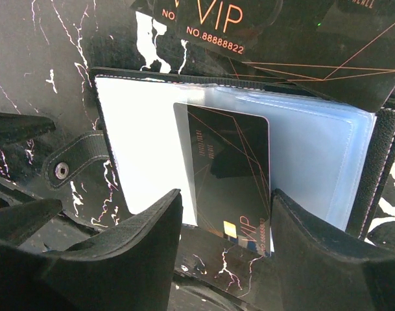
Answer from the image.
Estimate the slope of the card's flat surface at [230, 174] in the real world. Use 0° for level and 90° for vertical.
7 degrees

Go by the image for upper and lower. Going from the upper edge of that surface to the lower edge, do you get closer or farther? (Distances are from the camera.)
farther

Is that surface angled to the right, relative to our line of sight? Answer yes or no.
no

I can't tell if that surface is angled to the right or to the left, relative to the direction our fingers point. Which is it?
left

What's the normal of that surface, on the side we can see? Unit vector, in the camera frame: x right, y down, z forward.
(-0.55, 0.45, -0.70)

